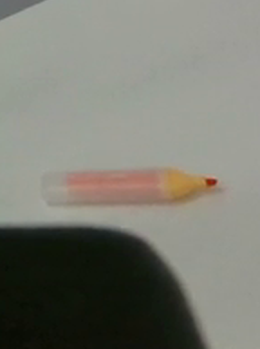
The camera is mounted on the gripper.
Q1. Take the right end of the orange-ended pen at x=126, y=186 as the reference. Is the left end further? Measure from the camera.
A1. yes

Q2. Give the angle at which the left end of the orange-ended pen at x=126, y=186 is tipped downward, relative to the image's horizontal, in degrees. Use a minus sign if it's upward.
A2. 3

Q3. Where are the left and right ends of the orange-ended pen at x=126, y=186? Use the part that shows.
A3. x=43, y=190 and x=217, y=181

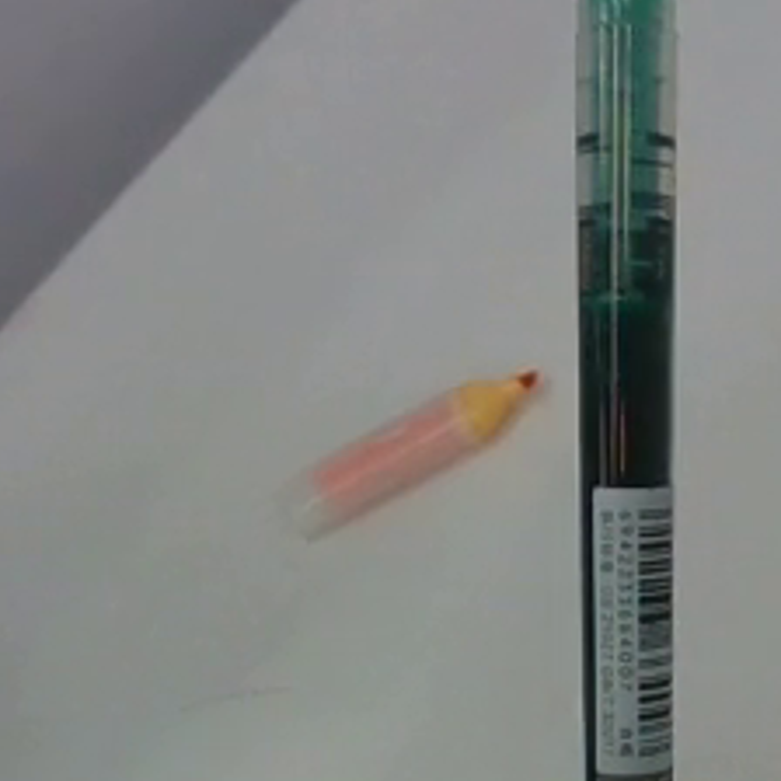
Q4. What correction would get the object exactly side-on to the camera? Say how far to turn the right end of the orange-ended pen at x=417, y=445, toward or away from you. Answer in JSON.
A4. {"turn": "away", "degrees": 16}

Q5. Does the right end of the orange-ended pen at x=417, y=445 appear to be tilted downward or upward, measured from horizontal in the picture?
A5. up

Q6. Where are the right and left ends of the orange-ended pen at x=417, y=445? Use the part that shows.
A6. x=540, y=377 and x=294, y=514

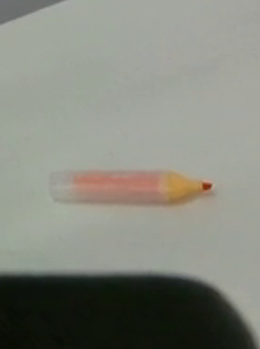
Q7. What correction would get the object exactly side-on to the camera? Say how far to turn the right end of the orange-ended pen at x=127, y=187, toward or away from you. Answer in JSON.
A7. {"turn": "away", "degrees": 9}

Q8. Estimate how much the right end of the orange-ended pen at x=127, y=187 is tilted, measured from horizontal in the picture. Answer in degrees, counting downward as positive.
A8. 2

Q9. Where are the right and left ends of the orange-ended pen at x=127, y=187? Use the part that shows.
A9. x=210, y=190 and x=51, y=185

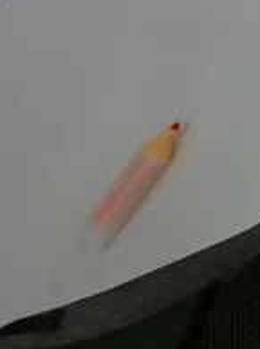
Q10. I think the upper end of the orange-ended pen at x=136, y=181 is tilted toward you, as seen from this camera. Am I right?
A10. yes

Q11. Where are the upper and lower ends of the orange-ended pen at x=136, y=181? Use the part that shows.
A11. x=179, y=123 and x=90, y=243

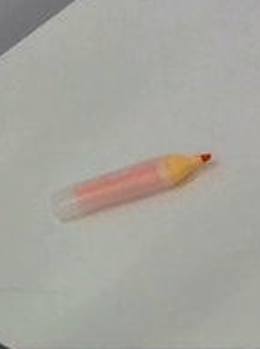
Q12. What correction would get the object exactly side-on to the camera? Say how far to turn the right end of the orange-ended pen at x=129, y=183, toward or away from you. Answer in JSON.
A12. {"turn": "away", "degrees": 9}

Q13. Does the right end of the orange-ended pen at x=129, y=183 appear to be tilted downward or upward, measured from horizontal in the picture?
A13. up

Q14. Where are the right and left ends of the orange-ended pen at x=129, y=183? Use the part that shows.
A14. x=211, y=156 and x=53, y=208

